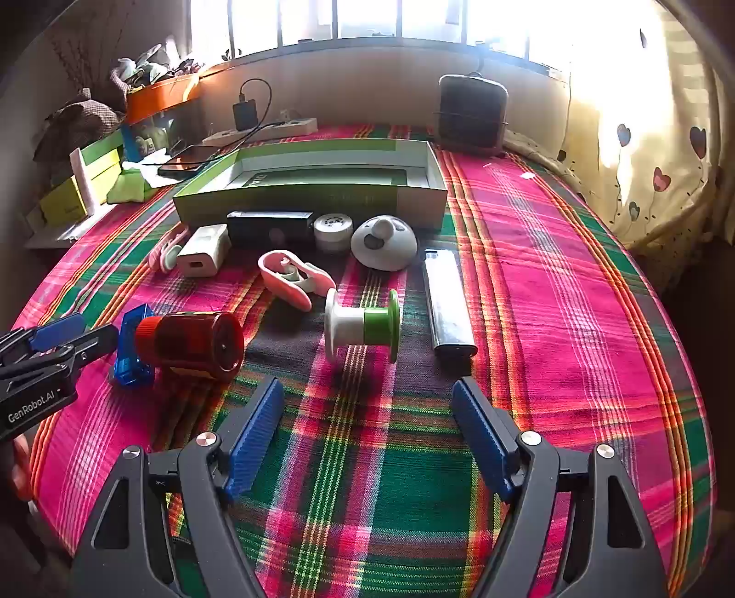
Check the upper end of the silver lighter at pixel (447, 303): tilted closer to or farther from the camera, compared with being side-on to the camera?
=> farther
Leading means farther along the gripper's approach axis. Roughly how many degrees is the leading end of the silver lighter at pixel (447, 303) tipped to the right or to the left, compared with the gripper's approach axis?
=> 4 degrees right
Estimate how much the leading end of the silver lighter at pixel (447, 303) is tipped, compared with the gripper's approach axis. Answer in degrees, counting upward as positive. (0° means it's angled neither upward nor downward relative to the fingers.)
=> 33
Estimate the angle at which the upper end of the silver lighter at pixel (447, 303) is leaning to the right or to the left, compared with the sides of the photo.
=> 11 degrees left
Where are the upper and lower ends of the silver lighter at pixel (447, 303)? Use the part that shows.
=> (435, 247) and (456, 359)
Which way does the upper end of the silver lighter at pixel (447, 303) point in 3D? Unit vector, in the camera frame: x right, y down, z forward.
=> x=0.06, y=-0.71, z=0.70
